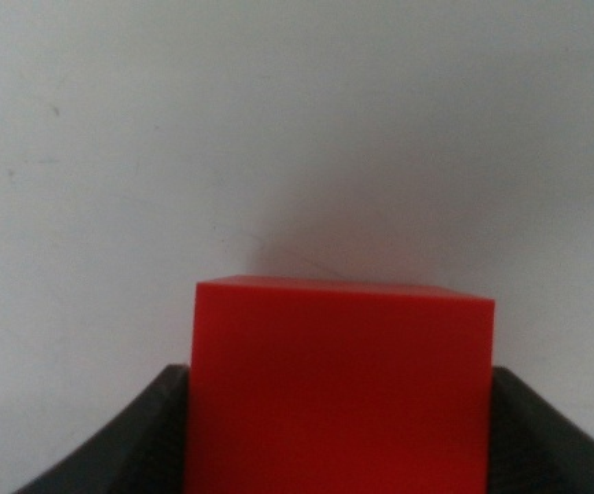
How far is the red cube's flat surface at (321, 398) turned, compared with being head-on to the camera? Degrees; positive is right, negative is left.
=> -1
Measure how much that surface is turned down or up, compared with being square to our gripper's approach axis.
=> up by 22°
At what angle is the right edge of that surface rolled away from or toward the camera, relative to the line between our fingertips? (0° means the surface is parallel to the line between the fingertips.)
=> toward by 3°
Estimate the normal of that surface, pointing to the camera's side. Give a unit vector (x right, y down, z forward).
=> (-0.06, -0.02, -1.00)
